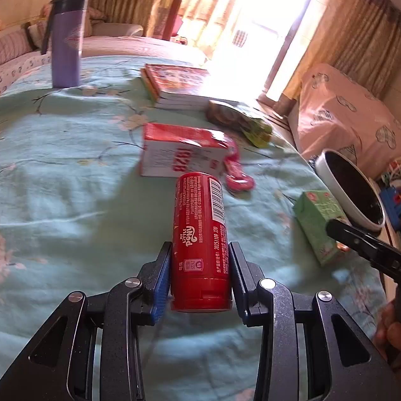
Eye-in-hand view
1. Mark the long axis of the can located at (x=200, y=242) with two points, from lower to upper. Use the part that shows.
(x=200, y=312) and (x=200, y=172)
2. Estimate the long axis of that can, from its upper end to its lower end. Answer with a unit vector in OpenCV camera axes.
x=0.00, y=0.82, z=-0.57
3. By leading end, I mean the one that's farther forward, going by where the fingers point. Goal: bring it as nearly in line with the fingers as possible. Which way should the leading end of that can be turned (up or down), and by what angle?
turn it 39° down
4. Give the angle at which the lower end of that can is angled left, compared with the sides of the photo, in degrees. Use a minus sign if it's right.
0
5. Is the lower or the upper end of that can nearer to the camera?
the lower end
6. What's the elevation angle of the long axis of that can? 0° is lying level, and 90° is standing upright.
3°
